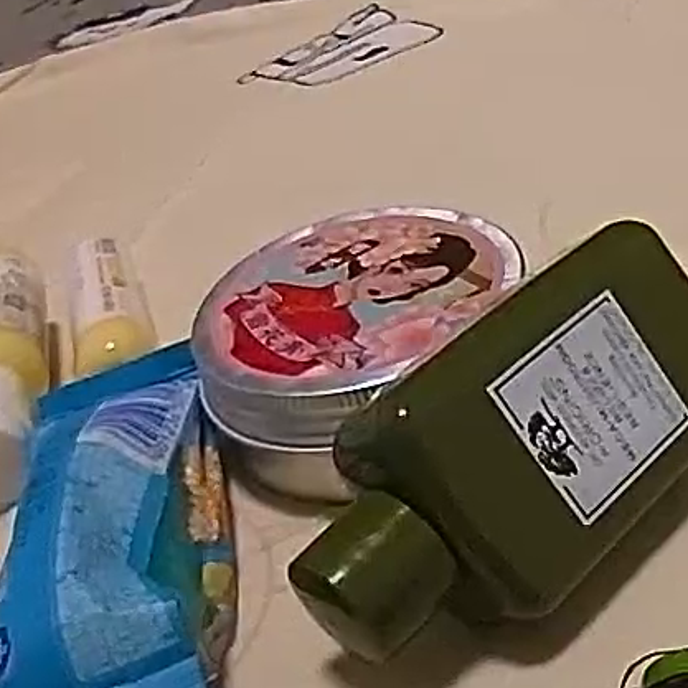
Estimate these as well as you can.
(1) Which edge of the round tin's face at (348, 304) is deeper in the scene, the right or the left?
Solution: left
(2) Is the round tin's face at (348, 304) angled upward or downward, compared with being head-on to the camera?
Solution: up
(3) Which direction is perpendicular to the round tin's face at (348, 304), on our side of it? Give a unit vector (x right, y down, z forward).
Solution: (-0.22, -0.82, -0.53)
